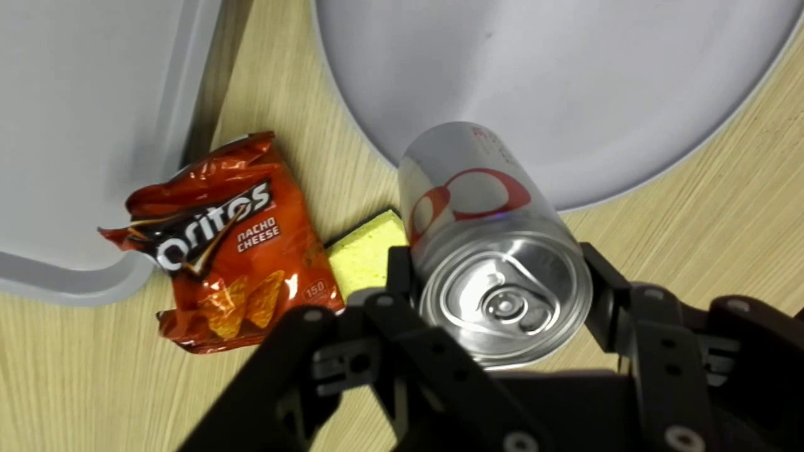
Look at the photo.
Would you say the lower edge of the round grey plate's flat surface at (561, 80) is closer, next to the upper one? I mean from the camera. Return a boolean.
false
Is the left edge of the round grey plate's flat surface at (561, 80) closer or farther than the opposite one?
closer
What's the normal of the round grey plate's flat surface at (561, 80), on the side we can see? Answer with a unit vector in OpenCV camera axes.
[0.08, 0.55, -0.83]
